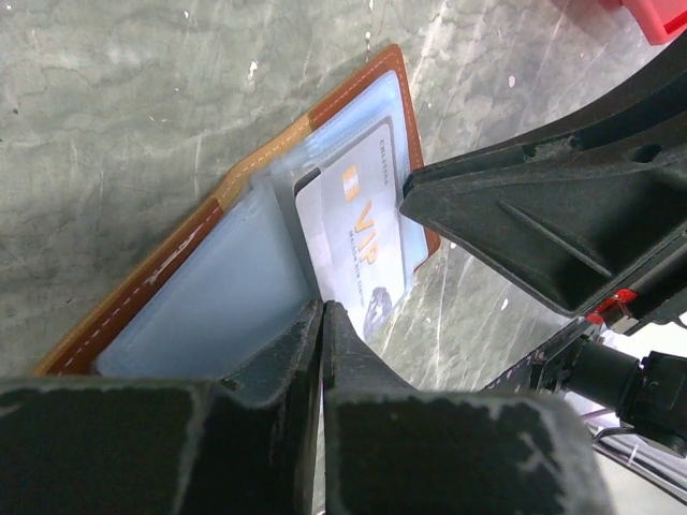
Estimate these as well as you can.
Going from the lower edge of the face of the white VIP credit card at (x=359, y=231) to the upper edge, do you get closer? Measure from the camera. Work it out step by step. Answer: Normal (right, down, forward): x=0.75, y=0.23, z=-0.62
Result: yes
